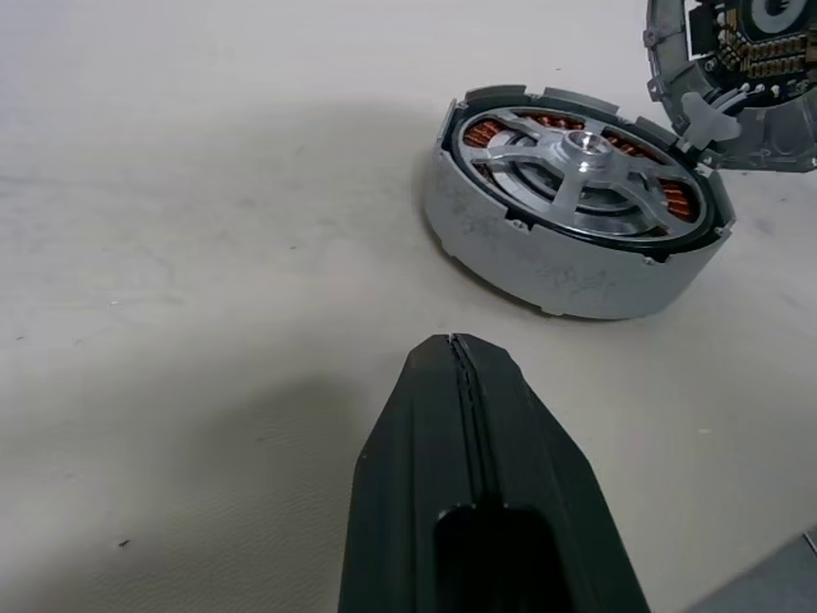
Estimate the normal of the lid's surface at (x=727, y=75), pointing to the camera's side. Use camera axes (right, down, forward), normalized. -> x=-0.74, y=0.45, z=-0.50
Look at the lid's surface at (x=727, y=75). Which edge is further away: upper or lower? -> lower
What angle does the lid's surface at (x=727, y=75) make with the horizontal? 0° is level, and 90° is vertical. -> 87°
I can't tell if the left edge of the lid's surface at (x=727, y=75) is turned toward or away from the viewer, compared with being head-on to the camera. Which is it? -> away
